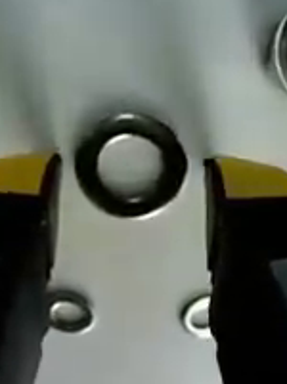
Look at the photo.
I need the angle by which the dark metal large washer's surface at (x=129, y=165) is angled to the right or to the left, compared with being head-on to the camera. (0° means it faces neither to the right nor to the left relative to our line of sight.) 1 degree right.
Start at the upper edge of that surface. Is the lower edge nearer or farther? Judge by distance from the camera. Farther.
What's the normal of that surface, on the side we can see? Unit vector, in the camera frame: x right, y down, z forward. x=0.05, y=0.25, z=-0.97
